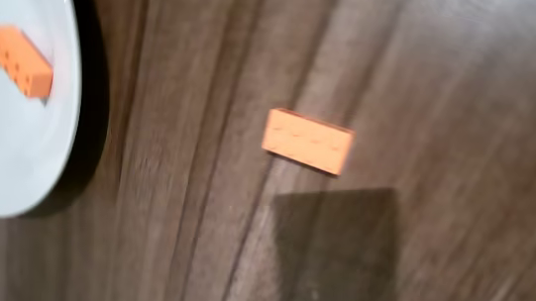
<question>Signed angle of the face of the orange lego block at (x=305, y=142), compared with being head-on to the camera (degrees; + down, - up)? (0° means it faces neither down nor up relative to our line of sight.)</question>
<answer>3</answer>
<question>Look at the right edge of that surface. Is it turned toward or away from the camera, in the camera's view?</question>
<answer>toward the camera</answer>
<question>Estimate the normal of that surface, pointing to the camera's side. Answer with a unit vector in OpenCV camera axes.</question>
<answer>x=-0.39, y=0.07, z=-0.92</answer>
